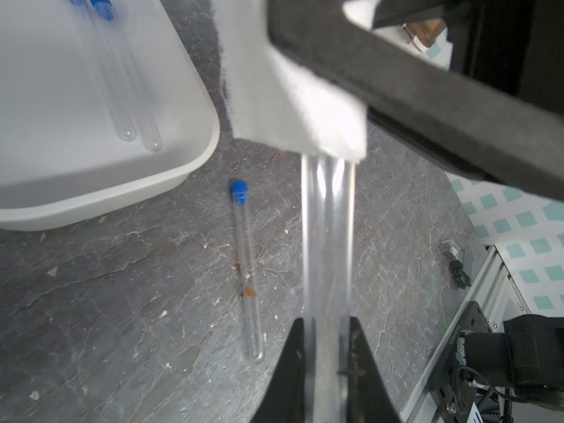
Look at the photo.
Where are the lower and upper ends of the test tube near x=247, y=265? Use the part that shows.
x=257, y=362 and x=238, y=180
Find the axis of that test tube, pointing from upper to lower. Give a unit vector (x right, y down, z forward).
x=0.16, y=0.94, z=-0.29
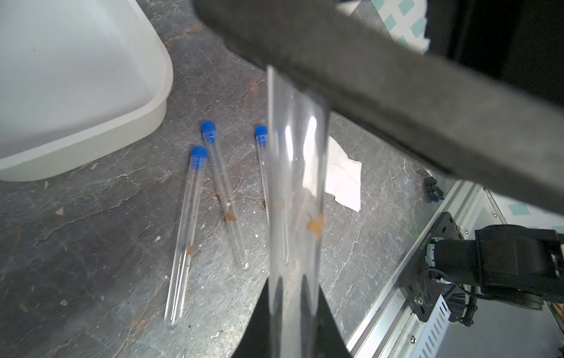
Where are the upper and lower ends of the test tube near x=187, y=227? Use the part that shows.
x=199, y=146 and x=171, y=328
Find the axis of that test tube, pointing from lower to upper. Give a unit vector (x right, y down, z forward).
x=0.04, y=-0.97, z=0.25
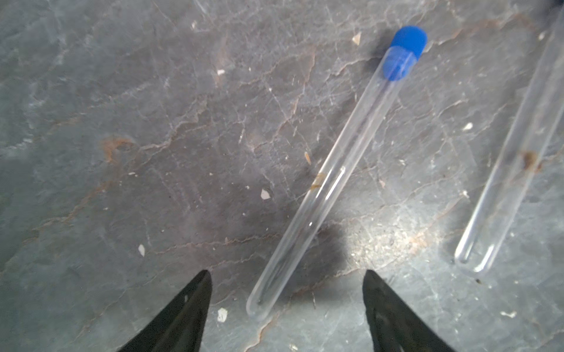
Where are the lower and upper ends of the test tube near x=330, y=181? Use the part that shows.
x=251, y=317 and x=418, y=27
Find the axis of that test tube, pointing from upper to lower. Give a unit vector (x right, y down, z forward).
x=-0.51, y=0.86, z=0.09
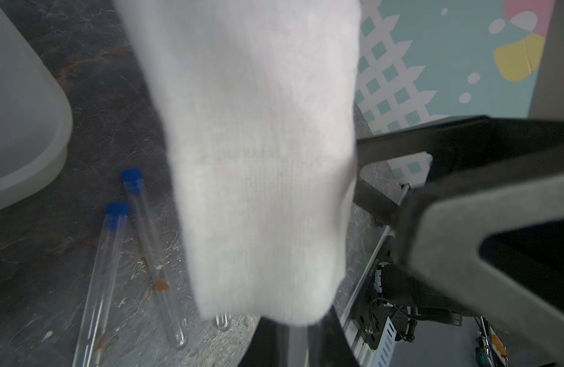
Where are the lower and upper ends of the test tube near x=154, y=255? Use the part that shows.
x=181, y=348 and x=129, y=168
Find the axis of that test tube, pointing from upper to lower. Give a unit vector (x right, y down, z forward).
x=0.34, y=0.94, z=-0.07
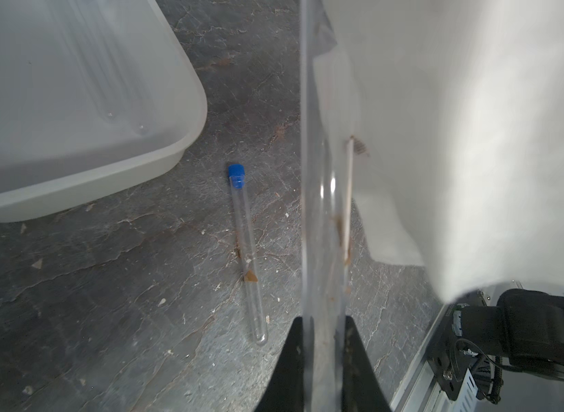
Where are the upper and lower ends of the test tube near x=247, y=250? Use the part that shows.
x=235, y=163 and x=260, y=346
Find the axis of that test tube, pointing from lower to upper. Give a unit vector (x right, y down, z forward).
x=-0.17, y=-0.96, z=0.22
